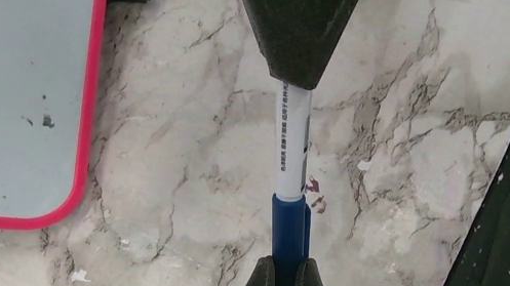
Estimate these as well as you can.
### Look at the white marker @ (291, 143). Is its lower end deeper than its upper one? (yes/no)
yes

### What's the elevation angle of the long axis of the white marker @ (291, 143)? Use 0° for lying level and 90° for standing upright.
49 degrees

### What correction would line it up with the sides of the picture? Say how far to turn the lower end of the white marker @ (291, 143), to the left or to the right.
turn it to the right by 2 degrees

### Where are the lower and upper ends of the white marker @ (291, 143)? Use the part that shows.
(289, 201) and (293, 82)

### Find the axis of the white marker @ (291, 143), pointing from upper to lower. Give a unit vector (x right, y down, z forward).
x=0.02, y=0.87, z=0.49

